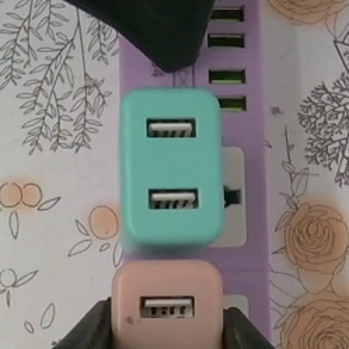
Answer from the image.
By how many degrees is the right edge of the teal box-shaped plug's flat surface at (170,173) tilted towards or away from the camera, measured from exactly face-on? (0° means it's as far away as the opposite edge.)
away by 4°
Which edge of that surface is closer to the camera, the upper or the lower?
lower
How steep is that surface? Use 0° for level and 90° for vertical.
2°
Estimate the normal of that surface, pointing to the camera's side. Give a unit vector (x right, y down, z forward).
(0.07, -0.21, -0.98)
